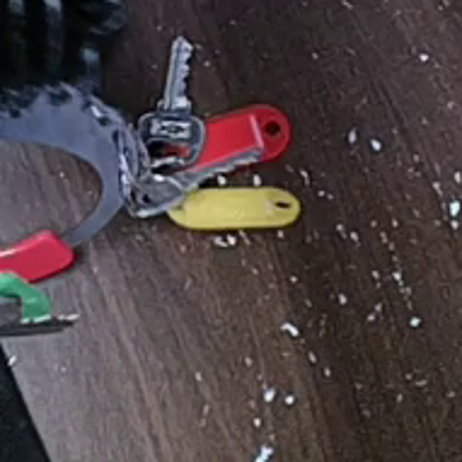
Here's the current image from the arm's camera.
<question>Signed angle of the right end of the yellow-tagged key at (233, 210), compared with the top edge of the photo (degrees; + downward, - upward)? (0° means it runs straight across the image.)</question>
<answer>-2</answer>
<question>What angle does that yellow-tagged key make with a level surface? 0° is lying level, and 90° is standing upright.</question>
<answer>4°</answer>
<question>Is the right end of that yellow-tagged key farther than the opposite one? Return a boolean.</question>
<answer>true</answer>
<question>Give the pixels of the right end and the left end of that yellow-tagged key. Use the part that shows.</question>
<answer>(298, 207) and (168, 211)</answer>
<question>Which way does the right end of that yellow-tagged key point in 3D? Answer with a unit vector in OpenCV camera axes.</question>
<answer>[0.98, -0.01, 0.18]</answer>
